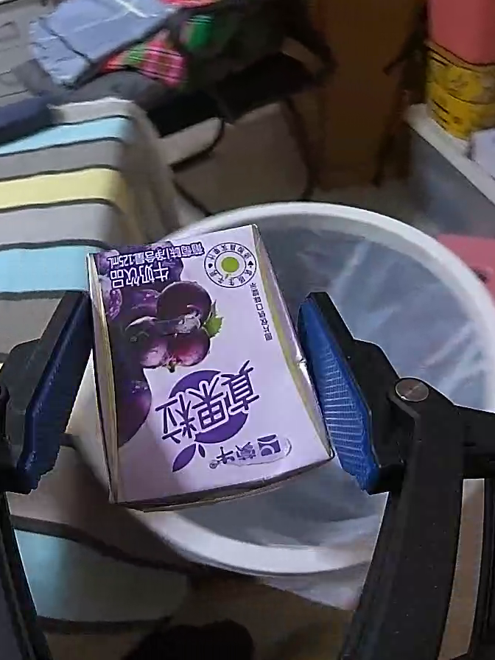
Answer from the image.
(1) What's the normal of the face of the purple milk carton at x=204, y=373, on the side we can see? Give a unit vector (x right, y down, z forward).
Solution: [0.03, -0.40, -0.92]
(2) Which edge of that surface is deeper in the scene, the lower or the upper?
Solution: the upper edge
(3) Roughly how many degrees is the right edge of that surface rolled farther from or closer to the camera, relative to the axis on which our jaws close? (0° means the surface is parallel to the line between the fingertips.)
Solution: closer to the camera by 4 deg
